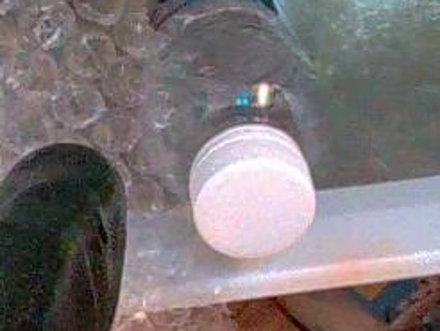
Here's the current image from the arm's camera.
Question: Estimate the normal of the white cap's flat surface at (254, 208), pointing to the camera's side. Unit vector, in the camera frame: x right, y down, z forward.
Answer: (0.22, 0.13, -0.97)

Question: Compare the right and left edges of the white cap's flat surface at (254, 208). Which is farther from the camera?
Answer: The right edge.

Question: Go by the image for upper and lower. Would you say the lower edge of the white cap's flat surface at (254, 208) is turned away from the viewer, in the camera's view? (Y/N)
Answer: Y

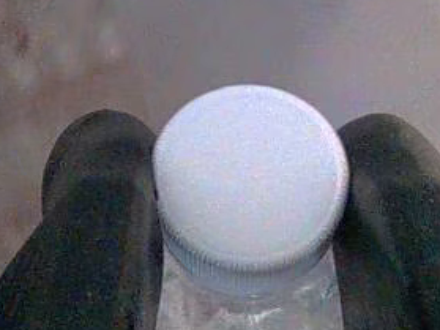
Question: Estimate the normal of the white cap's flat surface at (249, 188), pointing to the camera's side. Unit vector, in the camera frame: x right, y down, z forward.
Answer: (0.03, -0.23, -0.97)

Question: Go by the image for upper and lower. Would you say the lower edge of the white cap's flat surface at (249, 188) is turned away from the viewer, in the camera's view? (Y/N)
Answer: N

